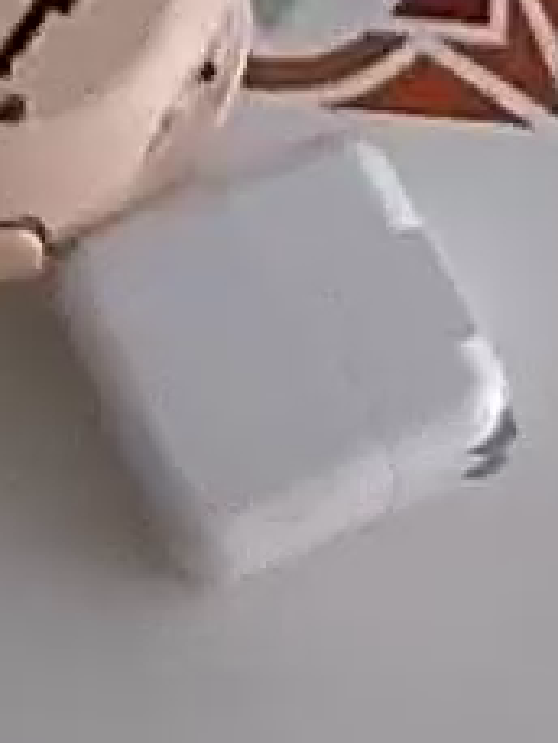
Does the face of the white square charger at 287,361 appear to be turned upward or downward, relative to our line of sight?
Up.
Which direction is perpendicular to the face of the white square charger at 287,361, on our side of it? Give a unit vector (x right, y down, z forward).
(0.03, -0.29, -0.96)
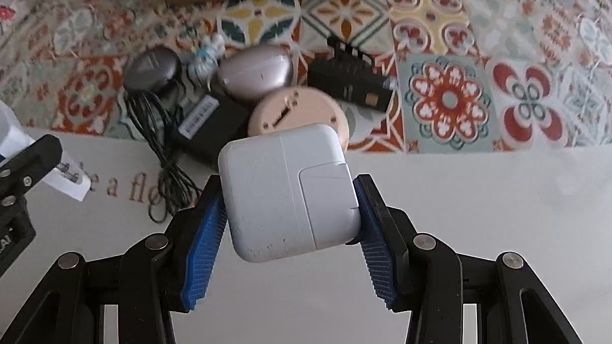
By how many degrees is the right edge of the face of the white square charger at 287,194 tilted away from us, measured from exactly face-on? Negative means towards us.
0
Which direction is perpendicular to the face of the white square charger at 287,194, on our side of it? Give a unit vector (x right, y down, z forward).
(0.05, -0.21, -0.98)
